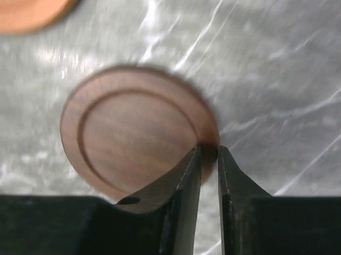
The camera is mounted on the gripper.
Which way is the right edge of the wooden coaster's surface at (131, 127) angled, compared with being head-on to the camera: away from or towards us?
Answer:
Towards.
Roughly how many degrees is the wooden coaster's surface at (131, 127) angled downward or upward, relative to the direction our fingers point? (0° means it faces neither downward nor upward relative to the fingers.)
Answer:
Up by 25 degrees.
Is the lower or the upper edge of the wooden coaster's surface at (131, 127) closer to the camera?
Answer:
Upper.
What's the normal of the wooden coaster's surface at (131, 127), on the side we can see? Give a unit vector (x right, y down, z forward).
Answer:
[-0.16, 0.44, -0.88]
